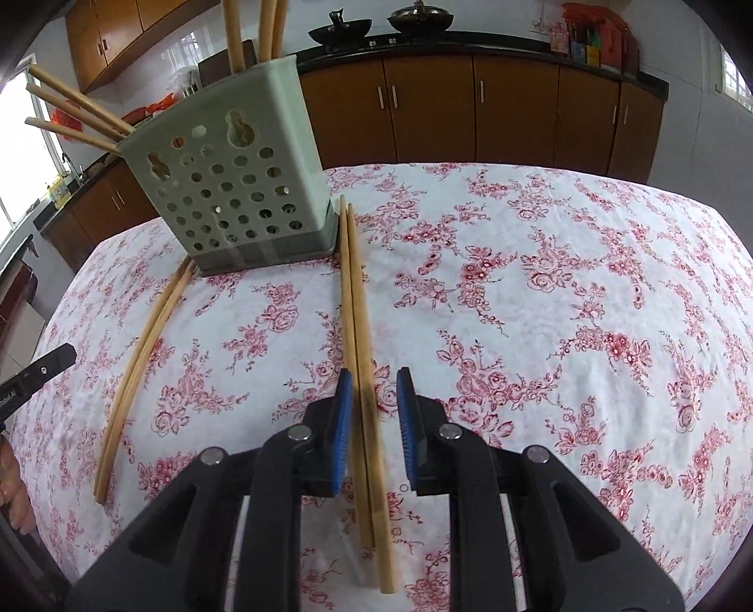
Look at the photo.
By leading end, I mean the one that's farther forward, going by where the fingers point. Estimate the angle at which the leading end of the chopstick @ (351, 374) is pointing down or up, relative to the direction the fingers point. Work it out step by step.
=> Ends: upper (342, 196); lower (368, 548)
Axis, lower to upper (right, down, forward): (-0.11, -0.77, 0.63)
Fingers: (-0.01, -0.25, 0.97)
Result: Up by 36 degrees
